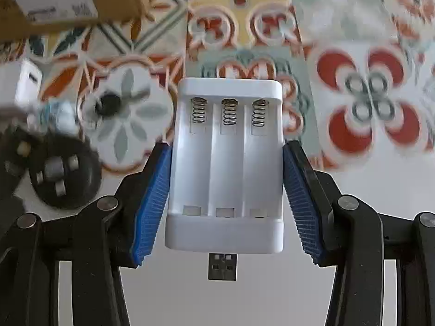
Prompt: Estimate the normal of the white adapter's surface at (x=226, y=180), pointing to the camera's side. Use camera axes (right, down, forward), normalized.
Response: [-0.05, -0.02, -1.00]

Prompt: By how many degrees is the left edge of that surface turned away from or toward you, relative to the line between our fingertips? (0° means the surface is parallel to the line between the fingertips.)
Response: Away from me by 1 degree.

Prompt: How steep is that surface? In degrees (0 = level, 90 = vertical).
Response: 11 degrees.

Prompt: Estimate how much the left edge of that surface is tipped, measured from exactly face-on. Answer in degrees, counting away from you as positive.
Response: 1

